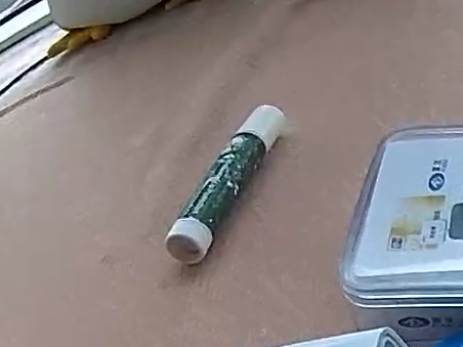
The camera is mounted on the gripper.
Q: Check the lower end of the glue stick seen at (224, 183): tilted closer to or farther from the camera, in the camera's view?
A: Closer
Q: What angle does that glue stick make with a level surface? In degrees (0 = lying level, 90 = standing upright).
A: 1 deg
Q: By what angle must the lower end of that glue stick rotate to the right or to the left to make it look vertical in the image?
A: Turn it right by 32 deg
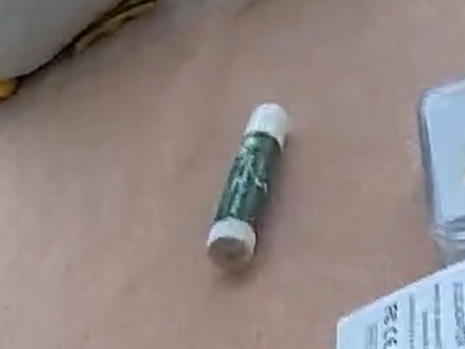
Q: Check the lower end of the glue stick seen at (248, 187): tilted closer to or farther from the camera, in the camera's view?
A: Closer
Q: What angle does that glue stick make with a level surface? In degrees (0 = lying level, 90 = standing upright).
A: 1 deg
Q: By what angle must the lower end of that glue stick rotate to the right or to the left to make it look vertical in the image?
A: Turn it right by 18 deg
